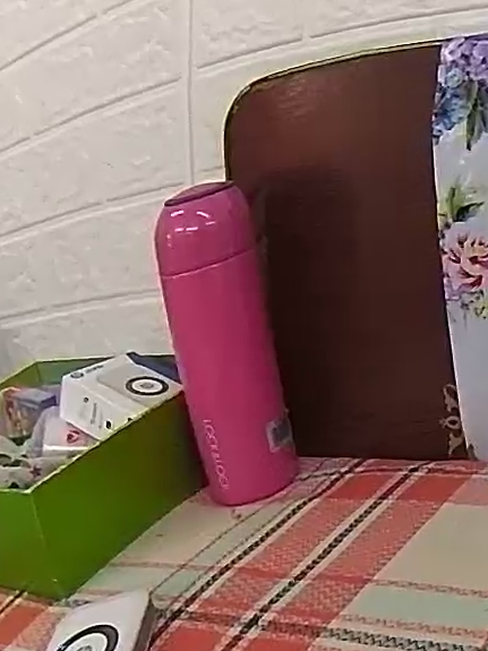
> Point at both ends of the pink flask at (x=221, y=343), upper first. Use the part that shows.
(x=200, y=184) and (x=256, y=501)
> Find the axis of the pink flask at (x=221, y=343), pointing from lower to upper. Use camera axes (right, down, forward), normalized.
x=-0.21, y=-0.95, z=-0.23
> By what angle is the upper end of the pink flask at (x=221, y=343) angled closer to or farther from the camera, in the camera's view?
closer by 15 degrees
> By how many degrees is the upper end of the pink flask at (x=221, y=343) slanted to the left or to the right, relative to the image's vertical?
left by 10 degrees
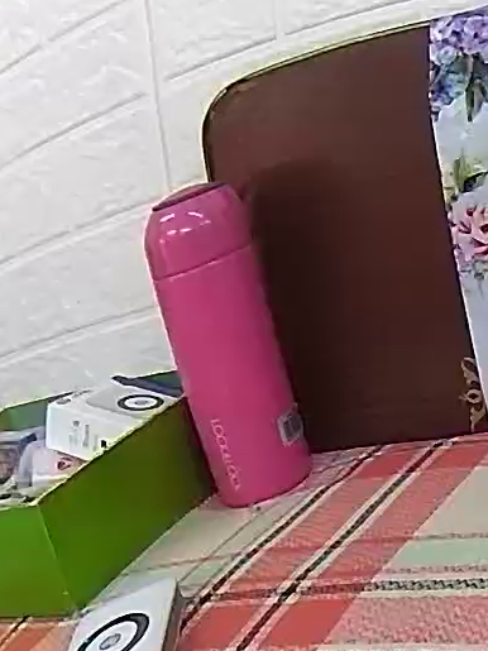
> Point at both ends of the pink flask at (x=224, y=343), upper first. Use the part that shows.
(x=189, y=187) and (x=270, y=499)
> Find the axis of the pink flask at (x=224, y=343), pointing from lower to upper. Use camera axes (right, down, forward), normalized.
x=-0.29, y=-0.94, z=-0.19
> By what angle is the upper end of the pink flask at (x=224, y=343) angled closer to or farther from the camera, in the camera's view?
closer by 12 degrees
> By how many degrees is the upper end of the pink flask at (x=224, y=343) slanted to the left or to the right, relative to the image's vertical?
left by 15 degrees
